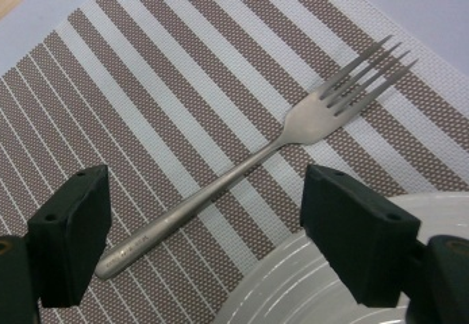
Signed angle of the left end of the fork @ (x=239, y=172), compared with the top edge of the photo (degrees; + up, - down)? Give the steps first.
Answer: Ends: left (x=96, y=274); right (x=406, y=51)
Result: -36
